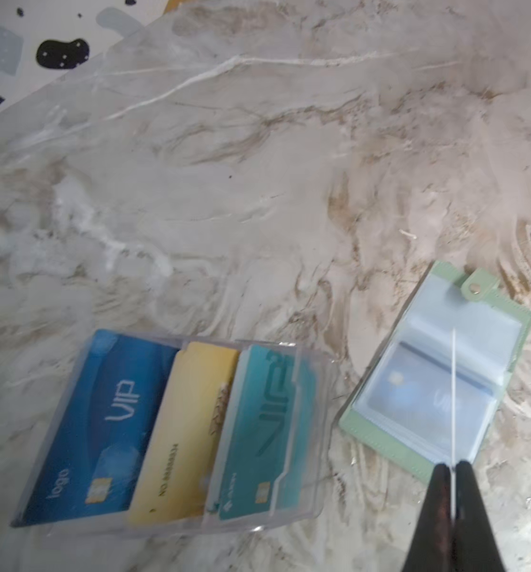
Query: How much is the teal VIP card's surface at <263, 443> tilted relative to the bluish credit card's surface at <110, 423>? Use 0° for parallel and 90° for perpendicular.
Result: 5°.
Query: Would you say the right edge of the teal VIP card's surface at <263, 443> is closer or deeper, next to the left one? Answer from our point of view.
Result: Deeper.
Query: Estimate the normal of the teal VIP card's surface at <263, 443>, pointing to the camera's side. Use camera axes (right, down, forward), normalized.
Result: x=0.62, y=-0.17, z=-0.76
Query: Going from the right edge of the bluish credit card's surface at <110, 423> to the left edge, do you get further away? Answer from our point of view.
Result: No.
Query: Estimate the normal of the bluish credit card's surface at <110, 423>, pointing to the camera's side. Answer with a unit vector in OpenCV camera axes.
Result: x=0.68, y=-0.14, z=-0.72
